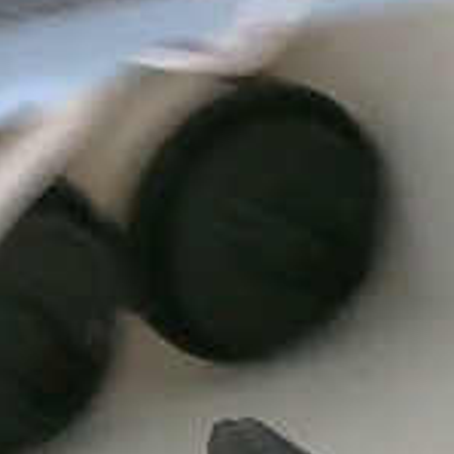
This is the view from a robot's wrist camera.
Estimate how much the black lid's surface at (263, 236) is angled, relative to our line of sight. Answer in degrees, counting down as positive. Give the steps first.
Normal (right, down, forward): [0.49, 0.27, -0.83]
Result: 18

